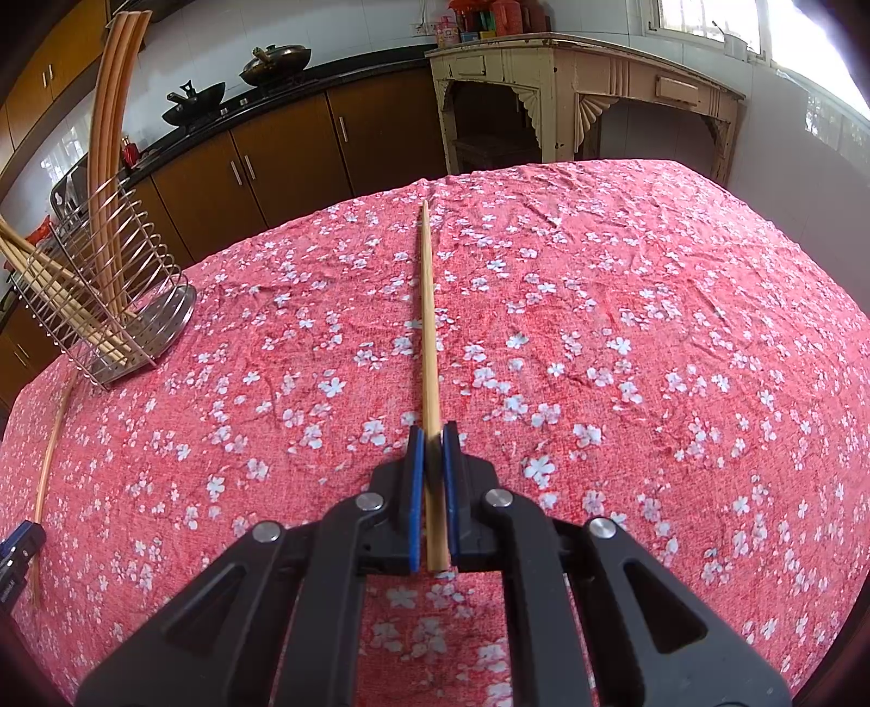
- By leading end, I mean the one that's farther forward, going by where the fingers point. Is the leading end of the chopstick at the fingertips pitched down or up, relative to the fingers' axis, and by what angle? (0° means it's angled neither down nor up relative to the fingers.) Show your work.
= Ends: upper (424, 199); lower (437, 571)
Axis, lower to upper (right, down, forward): [-0.04, -0.77, 0.64]
Fingers: [0.00, -0.25, 0.97]
Result: 36° up
